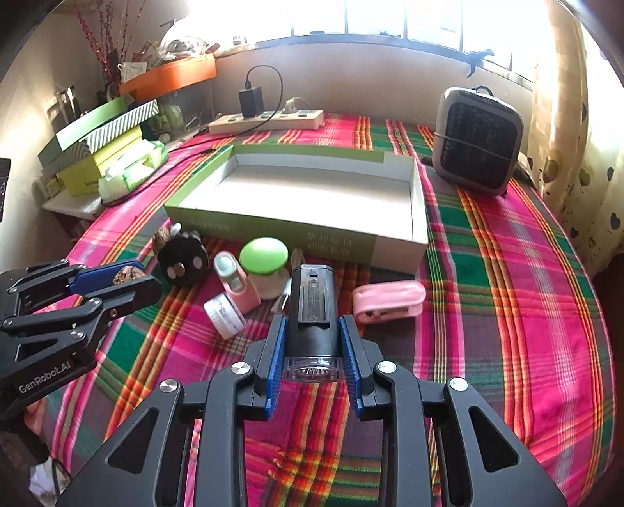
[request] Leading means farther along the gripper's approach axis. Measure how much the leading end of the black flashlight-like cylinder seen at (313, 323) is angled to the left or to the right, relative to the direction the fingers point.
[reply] 1° left
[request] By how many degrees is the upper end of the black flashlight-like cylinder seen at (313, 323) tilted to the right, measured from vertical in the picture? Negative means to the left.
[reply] -1
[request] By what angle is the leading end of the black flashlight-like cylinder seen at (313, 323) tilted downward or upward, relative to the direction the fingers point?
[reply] 32° up
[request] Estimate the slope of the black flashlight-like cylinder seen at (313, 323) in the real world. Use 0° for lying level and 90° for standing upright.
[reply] 2°
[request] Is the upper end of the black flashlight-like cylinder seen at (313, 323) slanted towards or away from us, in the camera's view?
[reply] Away
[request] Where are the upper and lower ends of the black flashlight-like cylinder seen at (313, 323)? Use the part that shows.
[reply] (312, 264) and (314, 382)
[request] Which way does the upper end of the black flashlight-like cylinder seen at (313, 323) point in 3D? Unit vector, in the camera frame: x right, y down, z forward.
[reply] [-0.02, -0.70, 0.71]
